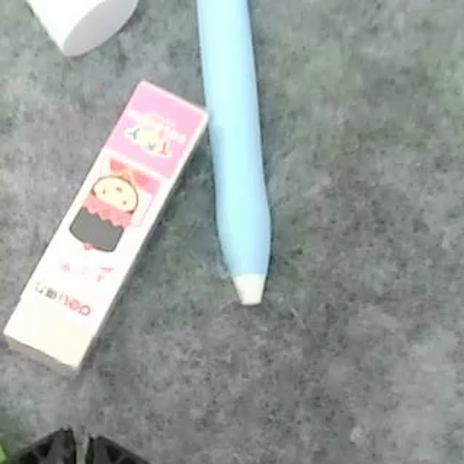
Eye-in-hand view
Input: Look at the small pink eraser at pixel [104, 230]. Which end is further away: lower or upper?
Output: the upper end
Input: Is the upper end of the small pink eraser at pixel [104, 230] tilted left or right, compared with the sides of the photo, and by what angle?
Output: 29° right
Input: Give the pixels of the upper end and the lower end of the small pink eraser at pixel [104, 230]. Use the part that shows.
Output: [179, 94] and [34, 357]
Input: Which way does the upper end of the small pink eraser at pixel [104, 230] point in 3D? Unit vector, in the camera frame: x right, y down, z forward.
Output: (0.42, -0.82, 0.38)
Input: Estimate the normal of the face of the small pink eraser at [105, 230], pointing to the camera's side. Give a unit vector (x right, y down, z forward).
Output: (0.25, -0.30, -0.92)
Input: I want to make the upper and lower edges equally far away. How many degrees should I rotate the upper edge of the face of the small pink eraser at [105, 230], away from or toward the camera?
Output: turn it 18° toward the camera
